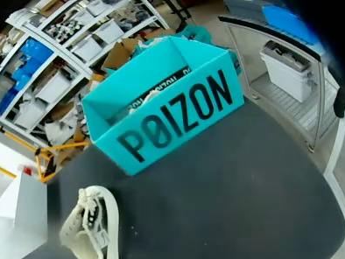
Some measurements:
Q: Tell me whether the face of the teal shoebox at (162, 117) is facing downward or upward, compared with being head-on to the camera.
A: Down
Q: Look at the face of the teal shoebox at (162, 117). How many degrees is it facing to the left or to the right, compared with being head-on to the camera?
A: 25° right
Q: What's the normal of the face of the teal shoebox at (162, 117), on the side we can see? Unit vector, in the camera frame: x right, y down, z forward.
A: (0.40, 0.50, -0.77)
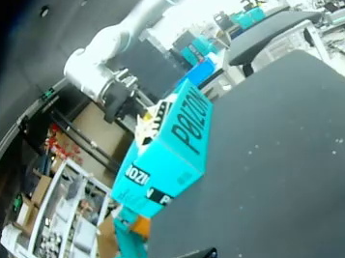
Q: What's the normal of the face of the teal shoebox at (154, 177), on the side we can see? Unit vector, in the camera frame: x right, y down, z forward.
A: (-0.19, 0.51, -0.84)
